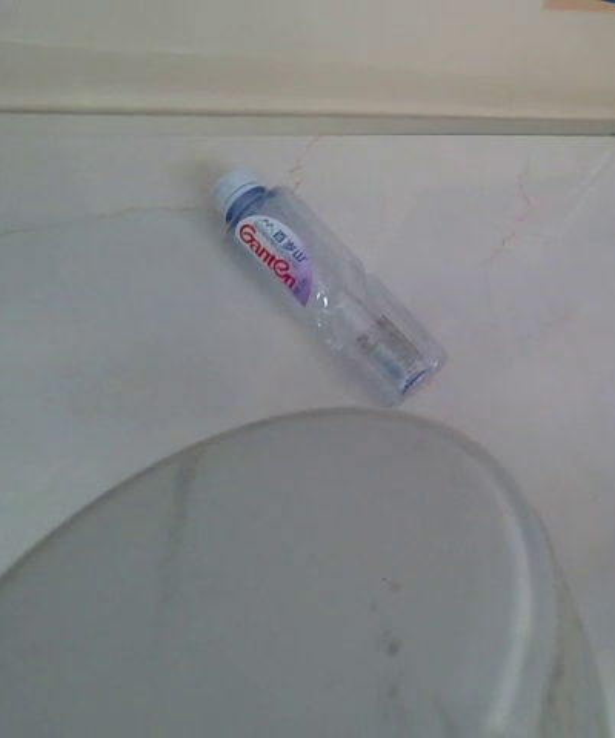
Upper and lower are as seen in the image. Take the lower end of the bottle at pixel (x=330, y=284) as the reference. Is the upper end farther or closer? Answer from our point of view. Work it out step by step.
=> Ends: upper (x=226, y=173); lower (x=424, y=384)
Axis, lower to upper (right, down, forward): x=-0.67, y=-0.73, z=0.11
Result: Farther
